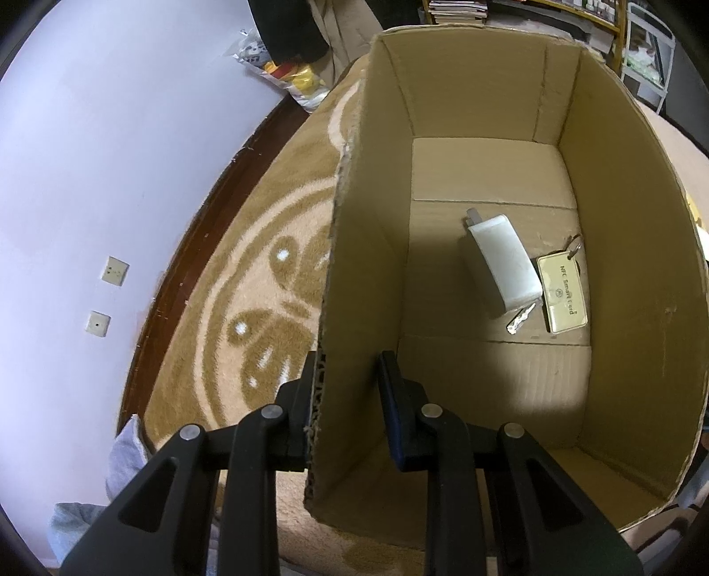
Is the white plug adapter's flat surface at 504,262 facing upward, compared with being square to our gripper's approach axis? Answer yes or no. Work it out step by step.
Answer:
Normal (right, down, forward): (-0.30, -0.26, -0.92)
Fingers: (-0.02, -0.26, 0.97)
Result: yes
